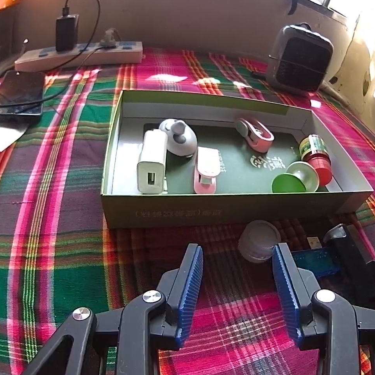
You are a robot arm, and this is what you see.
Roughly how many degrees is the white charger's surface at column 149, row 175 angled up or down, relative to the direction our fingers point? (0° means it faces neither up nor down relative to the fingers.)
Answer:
down by 29°
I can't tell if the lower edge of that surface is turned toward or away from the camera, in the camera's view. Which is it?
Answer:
away from the camera
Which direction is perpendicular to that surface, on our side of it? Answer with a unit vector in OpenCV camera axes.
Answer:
(-0.03, 0.70, -0.72)
